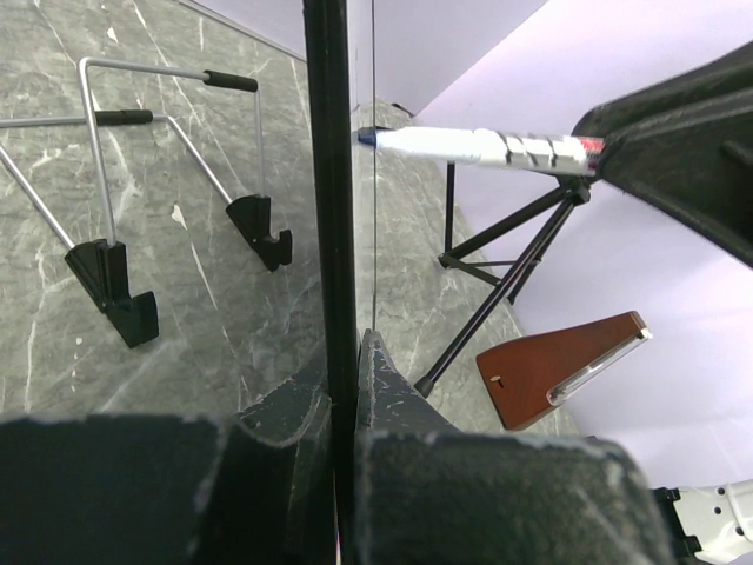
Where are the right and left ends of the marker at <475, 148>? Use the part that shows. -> <601, 160> and <359, 138>
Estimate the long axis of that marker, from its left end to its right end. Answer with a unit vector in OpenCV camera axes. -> (0.98, 0.03, 0.18)
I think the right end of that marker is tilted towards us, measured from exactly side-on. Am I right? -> No
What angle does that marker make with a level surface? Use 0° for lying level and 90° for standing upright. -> 36 degrees
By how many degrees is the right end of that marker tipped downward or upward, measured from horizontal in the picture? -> 5 degrees downward
